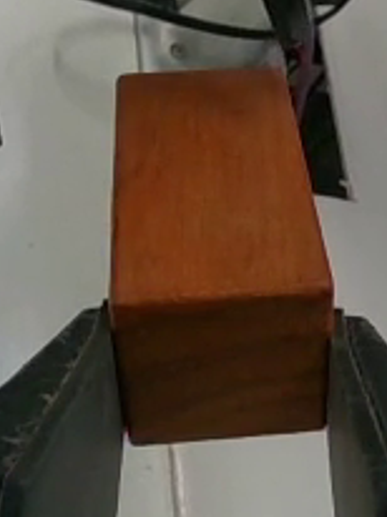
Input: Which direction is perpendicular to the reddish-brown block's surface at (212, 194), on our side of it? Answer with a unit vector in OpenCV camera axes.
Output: x=-0.09, y=-0.74, z=-0.67
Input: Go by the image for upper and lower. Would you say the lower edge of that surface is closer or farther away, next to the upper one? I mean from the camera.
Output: Closer
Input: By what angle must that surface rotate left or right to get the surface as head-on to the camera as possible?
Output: Turn it right by 7°
